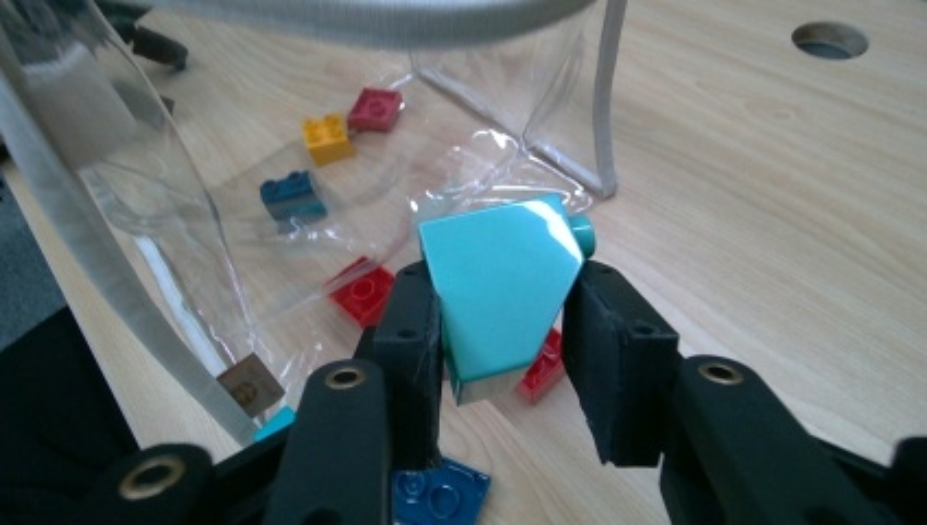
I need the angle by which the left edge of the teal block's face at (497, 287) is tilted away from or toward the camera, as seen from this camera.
4 degrees toward the camera
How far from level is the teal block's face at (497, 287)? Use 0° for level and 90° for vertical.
10 degrees
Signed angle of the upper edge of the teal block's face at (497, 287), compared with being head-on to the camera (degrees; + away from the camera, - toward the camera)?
23
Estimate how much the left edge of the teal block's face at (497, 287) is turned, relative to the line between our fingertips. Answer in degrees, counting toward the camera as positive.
-1
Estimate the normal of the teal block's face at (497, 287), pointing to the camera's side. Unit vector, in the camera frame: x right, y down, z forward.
x=-0.01, y=-0.44, z=-0.90
